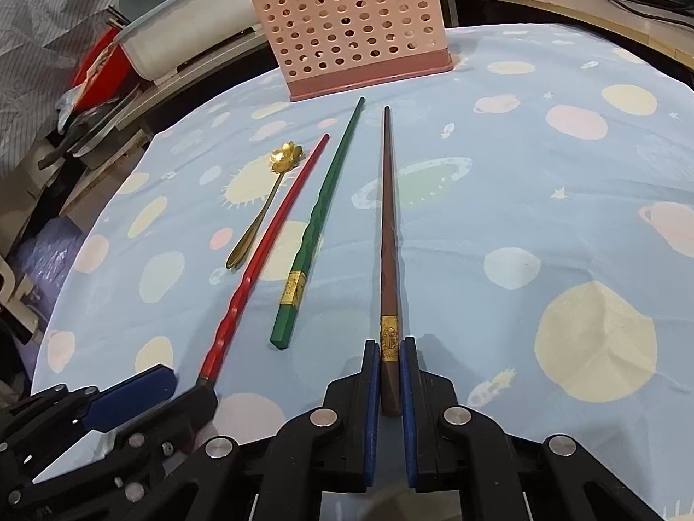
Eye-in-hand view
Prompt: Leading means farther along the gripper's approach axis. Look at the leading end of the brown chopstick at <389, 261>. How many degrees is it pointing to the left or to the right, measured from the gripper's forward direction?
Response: 1 degree to the left

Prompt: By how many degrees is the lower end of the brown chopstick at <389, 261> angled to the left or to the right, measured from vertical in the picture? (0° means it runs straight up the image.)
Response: 1 degree to the right

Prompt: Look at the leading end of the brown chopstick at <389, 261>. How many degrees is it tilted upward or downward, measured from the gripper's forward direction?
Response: 34 degrees upward

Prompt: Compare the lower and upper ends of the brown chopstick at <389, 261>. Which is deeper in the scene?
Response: The upper end

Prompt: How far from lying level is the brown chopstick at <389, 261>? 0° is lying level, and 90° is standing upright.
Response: 3 degrees

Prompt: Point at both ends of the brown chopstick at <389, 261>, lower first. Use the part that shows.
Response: <391, 416> and <387, 106>

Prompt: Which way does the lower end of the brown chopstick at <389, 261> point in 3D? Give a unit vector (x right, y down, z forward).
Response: (-0.07, 0.74, -0.67)

